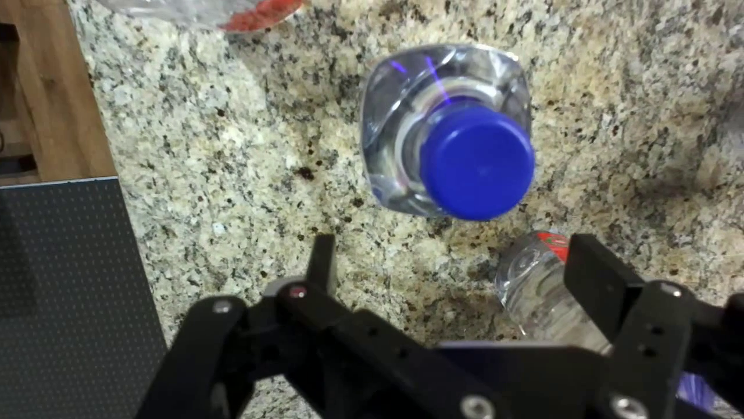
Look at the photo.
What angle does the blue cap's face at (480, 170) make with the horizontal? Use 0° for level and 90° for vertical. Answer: 1 degree
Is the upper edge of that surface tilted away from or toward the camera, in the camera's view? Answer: toward
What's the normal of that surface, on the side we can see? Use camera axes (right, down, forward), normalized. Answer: x=0.02, y=0.33, z=-0.94
